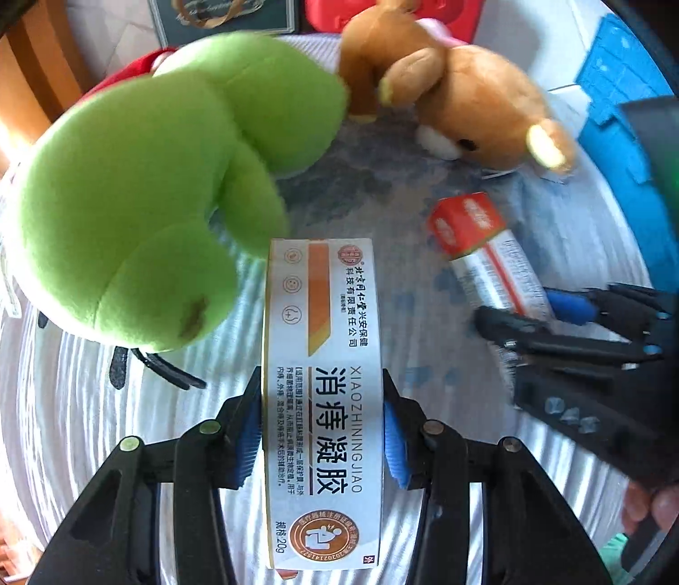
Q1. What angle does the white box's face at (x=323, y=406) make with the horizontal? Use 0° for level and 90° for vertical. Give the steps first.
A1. Normal (right, down, forward): x=0.08, y=-0.36, z=-0.93
Up: x=0.09, y=-0.37, z=-0.92
Result: 1 deg.

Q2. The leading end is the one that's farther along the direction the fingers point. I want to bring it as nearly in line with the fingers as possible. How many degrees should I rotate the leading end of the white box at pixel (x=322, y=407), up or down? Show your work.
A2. Ends: upper (x=316, y=238); lower (x=327, y=571)
Axis, lower to upper (right, down, forward): x=-0.06, y=-0.93, z=0.36
Fingers: x=-0.08, y=-0.22, z=0.97
Result: Turn it down by 56 deg.

